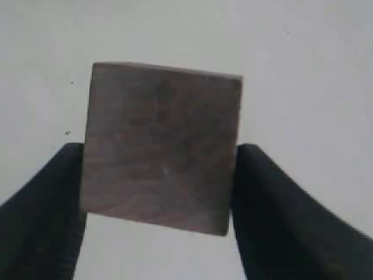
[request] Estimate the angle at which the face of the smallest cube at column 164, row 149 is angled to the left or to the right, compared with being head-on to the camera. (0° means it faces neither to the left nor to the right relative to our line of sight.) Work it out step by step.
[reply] Normal (right, down, forward): x=-0.02, y=0.18, z=-0.98
Result: 4° to the left
